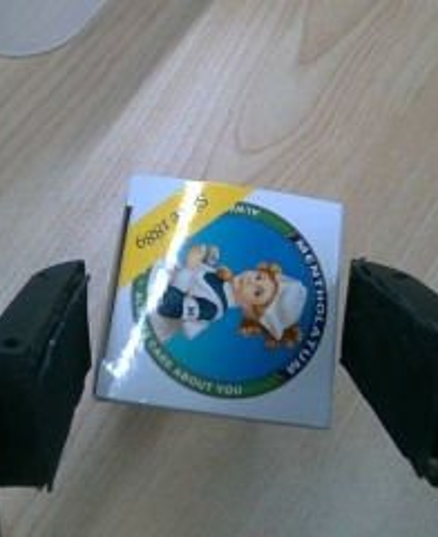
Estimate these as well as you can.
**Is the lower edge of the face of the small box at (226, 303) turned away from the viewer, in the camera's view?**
no

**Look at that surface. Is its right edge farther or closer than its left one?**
farther

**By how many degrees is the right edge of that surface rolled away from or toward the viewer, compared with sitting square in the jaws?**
1 degree away

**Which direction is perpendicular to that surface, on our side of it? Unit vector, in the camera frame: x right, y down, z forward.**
(0.13, -0.24, -0.96)

